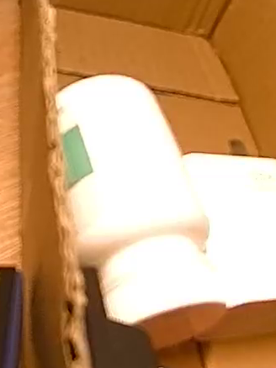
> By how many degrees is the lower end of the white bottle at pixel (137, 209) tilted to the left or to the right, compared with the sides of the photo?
17° right.
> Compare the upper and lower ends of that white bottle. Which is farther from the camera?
Upper.
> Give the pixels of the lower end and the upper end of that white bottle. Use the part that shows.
(176, 344) and (95, 74)
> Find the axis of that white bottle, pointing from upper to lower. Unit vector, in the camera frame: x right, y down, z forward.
[0.27, 0.84, -0.48]
